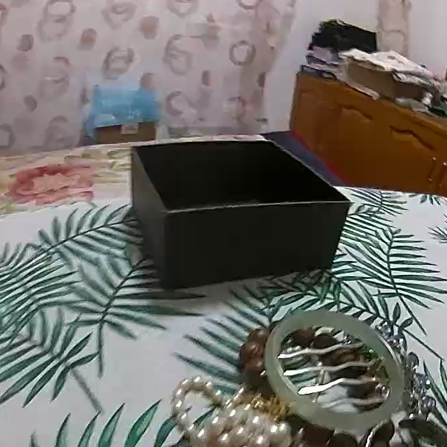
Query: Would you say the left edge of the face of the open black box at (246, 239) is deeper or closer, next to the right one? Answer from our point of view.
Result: Closer.
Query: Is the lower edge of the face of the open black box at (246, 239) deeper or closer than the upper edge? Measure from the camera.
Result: Deeper.
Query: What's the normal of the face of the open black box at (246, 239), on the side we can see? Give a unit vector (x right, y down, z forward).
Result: [0.33, 0.50, -0.80]
